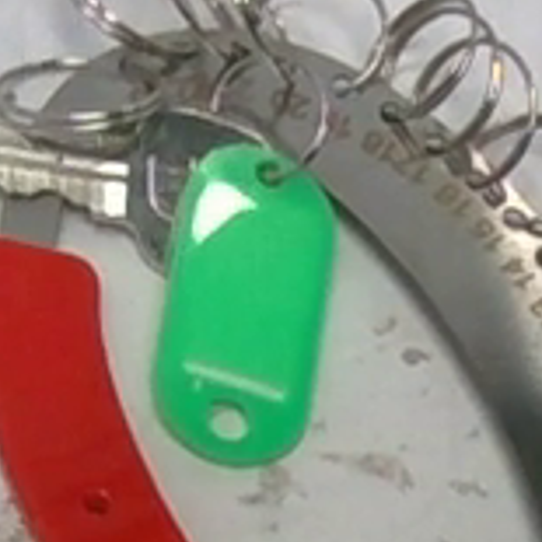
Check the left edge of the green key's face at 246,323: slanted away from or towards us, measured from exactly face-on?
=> Towards
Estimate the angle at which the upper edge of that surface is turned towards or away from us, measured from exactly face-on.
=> 27 deg away
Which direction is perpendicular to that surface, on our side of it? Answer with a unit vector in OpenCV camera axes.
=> x=0.29, y=-0.46, z=-0.84
